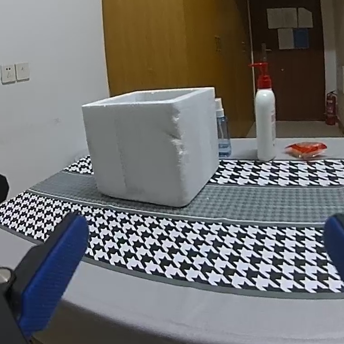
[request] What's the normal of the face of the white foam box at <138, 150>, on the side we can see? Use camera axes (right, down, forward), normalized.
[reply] [-0.43, 0.38, -0.82]
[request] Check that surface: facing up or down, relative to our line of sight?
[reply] down
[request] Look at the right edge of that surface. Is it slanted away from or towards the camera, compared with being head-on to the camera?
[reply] towards the camera
